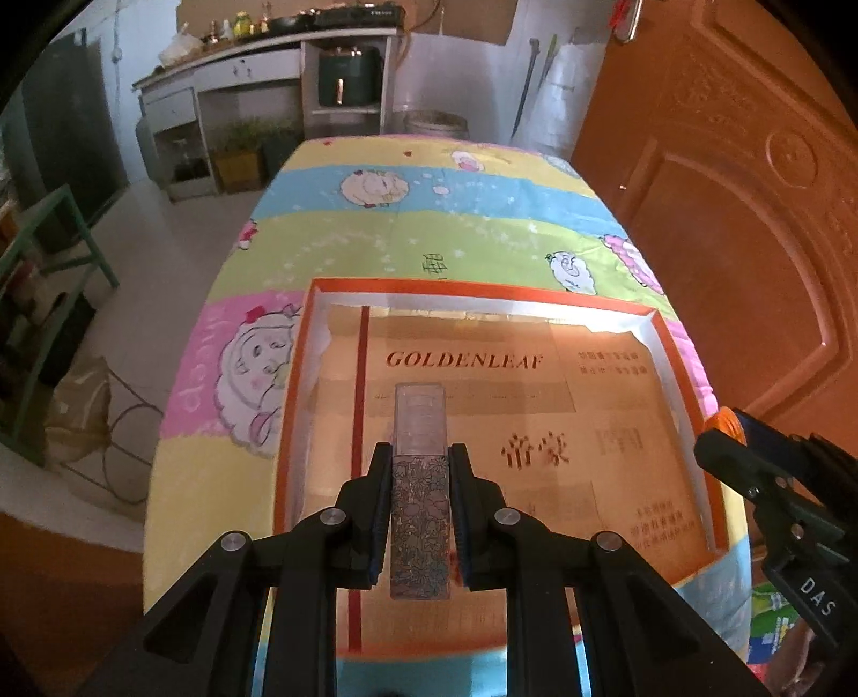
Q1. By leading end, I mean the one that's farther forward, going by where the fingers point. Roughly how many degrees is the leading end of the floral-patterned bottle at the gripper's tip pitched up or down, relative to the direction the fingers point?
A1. 45 deg up.

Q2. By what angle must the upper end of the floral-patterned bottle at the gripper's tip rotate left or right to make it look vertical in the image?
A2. 0 deg.

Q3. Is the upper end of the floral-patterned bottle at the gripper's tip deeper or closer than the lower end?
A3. Deeper.

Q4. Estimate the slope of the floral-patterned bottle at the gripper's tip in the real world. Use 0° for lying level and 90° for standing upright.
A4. 3 deg.

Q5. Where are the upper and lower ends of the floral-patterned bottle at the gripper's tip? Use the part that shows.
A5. x=420, y=384 and x=422, y=600

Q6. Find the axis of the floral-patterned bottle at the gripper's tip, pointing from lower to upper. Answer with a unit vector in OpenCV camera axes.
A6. [-0.01, -0.84, 0.54]

